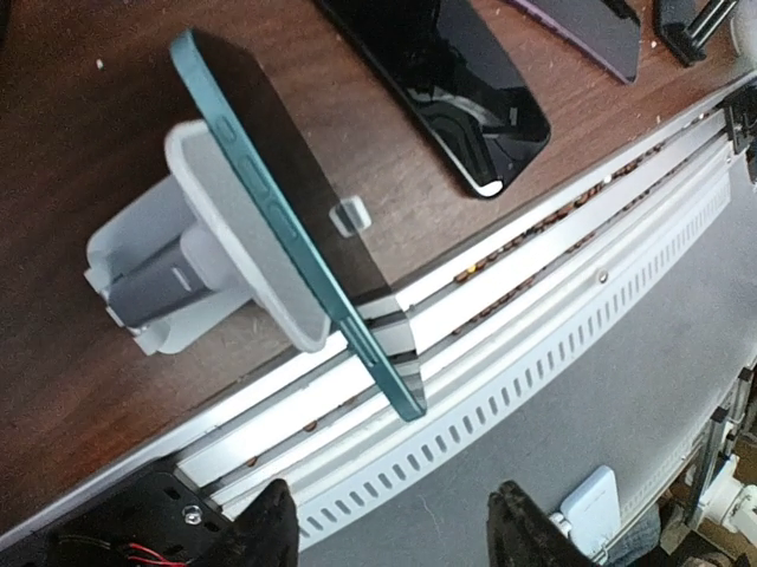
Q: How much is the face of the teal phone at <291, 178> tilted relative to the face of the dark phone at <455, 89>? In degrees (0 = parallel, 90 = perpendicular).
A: 69 degrees
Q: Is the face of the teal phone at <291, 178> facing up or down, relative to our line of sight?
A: Up
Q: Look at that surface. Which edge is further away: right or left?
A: Right
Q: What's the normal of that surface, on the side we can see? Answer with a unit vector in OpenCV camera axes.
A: x=0.89, y=-0.43, z=-0.16
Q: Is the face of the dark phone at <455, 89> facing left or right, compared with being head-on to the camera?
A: Right
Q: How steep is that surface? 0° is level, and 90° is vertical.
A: 1 degree
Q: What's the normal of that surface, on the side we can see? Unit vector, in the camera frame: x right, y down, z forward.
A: x=0.35, y=0.21, z=-0.91
